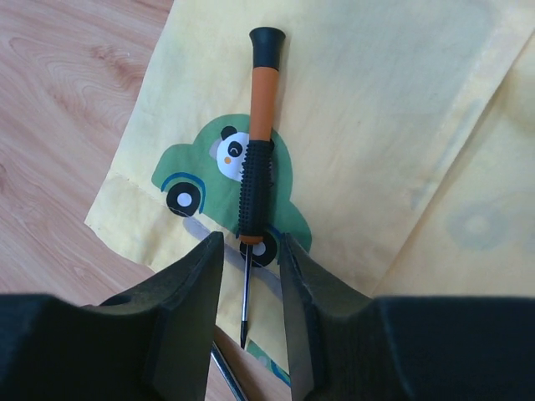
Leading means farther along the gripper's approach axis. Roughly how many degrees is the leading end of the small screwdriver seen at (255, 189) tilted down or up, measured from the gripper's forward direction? up by 46°
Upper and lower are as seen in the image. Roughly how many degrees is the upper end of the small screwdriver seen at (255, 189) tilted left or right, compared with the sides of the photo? right by 5°
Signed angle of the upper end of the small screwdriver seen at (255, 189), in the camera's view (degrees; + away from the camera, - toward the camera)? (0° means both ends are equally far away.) -5
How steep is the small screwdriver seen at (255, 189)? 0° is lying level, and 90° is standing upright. 1°
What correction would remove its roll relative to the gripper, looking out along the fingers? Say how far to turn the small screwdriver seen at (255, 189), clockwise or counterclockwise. turn it counterclockwise by 7°
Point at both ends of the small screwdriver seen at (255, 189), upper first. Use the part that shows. (269, 27) and (241, 347)
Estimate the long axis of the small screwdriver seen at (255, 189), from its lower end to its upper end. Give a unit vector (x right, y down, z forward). [0.09, -0.99, -0.10]
